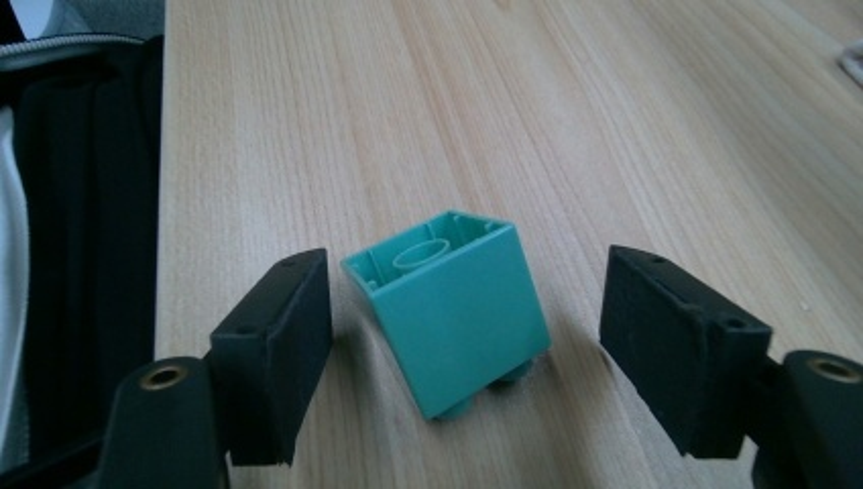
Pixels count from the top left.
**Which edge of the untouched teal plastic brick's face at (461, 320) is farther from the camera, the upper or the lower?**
Lower.

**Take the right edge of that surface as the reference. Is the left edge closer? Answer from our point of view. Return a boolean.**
True

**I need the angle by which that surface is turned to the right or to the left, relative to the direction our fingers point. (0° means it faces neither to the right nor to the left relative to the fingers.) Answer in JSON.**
{"direction": "right", "degrees": 18}

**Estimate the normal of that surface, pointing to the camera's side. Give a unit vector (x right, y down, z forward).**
(0.31, 0.15, -0.94)

